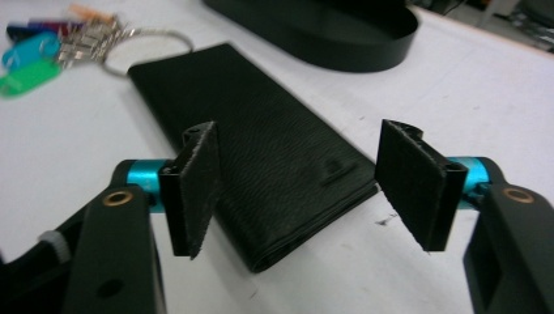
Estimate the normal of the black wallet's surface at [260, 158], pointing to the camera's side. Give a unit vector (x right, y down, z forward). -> x=0.07, y=-0.67, z=-0.74
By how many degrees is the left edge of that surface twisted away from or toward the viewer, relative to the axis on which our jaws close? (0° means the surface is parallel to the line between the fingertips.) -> Toward the viewer by 3°.
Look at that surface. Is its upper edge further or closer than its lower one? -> Further.
